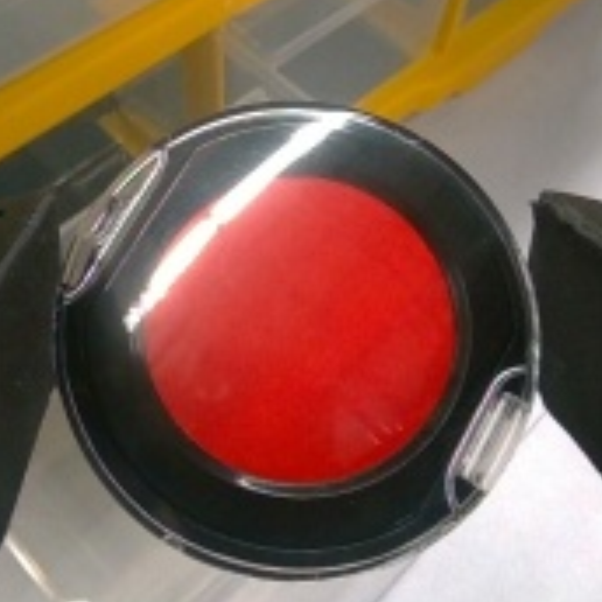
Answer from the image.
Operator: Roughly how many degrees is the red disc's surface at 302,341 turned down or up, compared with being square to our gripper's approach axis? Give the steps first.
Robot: Normal (right, down, forward): (0.09, -0.18, -0.98)
Fingers: (-0.07, -0.29, 0.96)
Result: Up by 27 degrees.
